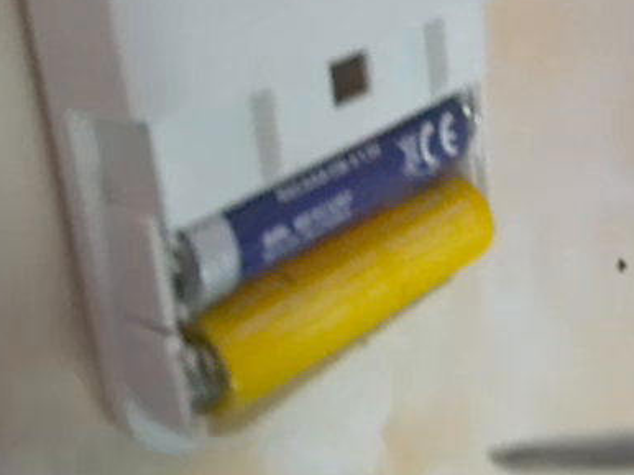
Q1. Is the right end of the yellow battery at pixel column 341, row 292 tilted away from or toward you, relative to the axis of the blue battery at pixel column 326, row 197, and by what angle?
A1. toward me by 1 degree

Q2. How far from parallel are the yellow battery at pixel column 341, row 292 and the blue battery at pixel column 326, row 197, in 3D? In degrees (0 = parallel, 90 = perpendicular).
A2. 1 degree

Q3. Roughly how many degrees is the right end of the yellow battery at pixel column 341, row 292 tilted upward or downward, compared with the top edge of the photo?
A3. upward by 32 degrees

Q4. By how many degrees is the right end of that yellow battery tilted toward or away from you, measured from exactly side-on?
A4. away from me by 34 degrees

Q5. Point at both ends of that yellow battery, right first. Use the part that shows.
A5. column 487, row 202 and column 191, row 385

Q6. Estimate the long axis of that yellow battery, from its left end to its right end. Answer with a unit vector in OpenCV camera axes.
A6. (0.74, -0.39, 0.55)

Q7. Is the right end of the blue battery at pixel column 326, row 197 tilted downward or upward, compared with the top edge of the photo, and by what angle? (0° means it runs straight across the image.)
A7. upward by 27 degrees

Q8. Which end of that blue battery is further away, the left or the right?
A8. the right end

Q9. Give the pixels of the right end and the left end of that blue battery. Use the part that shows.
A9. column 480, row 118 and column 169, row 279

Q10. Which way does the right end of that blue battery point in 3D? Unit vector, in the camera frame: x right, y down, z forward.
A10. (0.73, -0.37, 0.57)

